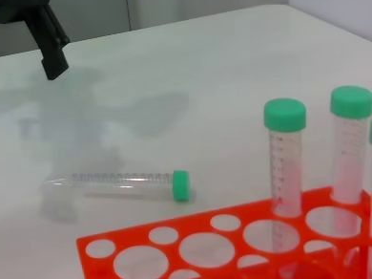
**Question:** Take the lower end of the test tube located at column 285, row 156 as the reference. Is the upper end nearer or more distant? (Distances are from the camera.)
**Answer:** nearer

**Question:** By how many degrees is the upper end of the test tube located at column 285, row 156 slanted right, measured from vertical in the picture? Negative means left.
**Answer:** -1

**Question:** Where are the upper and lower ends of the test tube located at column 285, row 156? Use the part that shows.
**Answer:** column 285, row 98 and column 286, row 217

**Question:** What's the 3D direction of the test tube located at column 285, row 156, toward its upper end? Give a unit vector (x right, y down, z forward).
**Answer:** x=-0.07, y=-0.80, z=-0.60

